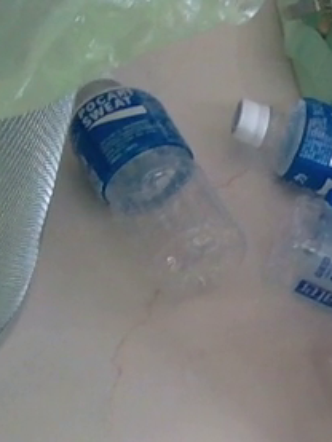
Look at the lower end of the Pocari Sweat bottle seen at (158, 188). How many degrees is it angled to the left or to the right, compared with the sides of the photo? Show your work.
Ends: lower (214, 283); upper (95, 81)
Result: 30° right

